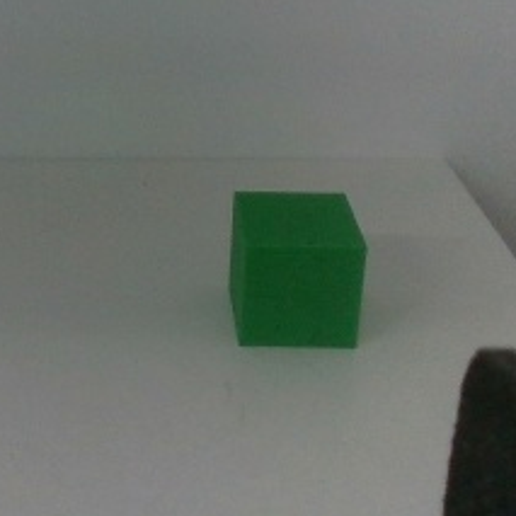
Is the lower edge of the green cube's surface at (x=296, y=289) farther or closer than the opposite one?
farther
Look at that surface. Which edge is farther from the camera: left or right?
the right edge
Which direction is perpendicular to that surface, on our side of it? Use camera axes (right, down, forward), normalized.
x=0.09, y=0.52, z=-0.85
